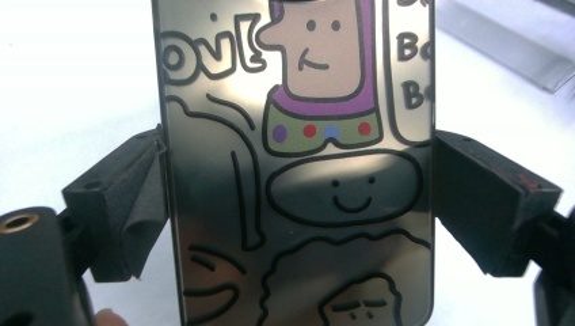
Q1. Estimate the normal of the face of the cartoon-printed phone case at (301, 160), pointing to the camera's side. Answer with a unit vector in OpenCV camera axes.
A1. [0.14, 0.08, -0.99]

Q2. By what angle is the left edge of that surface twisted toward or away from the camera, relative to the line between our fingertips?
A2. 8° toward the camera.

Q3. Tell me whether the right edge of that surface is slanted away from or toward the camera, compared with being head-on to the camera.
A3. Away from the camera.

